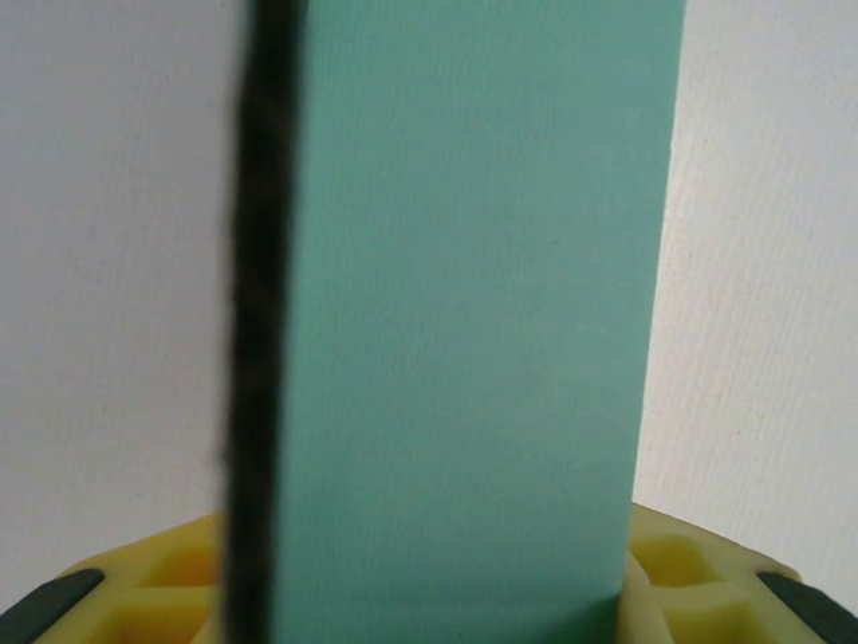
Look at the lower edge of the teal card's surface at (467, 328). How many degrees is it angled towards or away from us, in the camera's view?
8° away
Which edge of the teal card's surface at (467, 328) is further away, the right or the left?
Right
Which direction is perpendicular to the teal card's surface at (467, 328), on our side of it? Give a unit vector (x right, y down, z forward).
(0.09, 0.12, -0.99)
